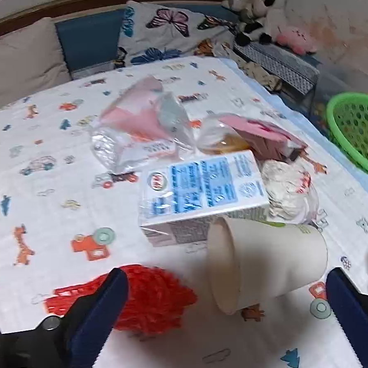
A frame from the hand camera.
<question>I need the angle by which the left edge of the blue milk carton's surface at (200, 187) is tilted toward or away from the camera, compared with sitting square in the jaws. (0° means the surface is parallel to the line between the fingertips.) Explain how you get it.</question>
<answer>Normal (right, down, forward): [-0.18, -0.63, -0.76]
Line between the fingertips: [0.99, 0.00, -0.15]
Result: Away by 4 degrees.</answer>
